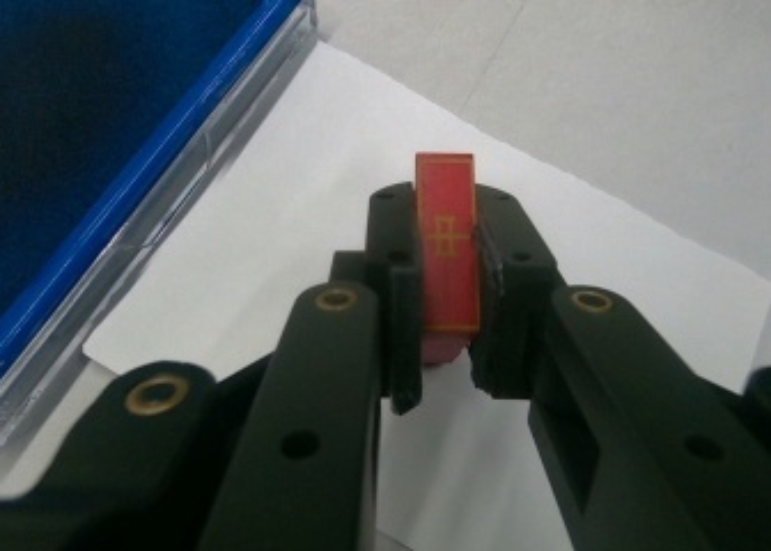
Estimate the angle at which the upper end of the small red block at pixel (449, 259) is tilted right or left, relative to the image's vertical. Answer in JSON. {"direction": "left", "degrees": 2}
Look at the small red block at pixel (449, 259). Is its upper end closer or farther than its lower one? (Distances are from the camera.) farther
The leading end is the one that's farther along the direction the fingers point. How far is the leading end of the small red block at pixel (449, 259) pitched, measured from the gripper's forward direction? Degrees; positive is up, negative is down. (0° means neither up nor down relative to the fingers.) 58
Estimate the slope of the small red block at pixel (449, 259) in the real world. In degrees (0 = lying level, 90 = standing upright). 3°
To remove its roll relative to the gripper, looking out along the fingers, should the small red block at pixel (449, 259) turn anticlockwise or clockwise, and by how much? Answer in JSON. {"turn": "clockwise", "degrees": 1}
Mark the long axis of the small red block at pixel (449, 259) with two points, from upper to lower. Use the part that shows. (445, 151) and (453, 365)
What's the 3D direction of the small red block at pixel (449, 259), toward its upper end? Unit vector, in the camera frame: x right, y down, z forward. x=0.00, y=-0.97, z=0.25
